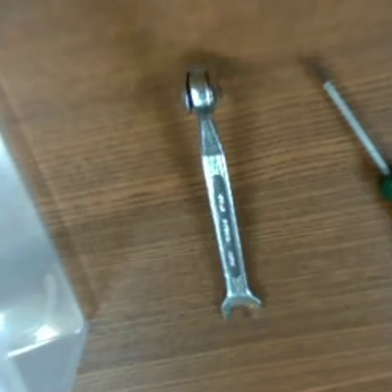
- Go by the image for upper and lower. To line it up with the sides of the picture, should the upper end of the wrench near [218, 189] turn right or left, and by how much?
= Turn it right by 10 degrees
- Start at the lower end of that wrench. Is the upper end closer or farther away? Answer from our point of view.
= Closer
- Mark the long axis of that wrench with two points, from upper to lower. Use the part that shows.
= [196, 68] and [242, 315]
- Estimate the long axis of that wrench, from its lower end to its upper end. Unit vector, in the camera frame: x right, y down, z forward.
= (-0.18, -0.83, -0.53)
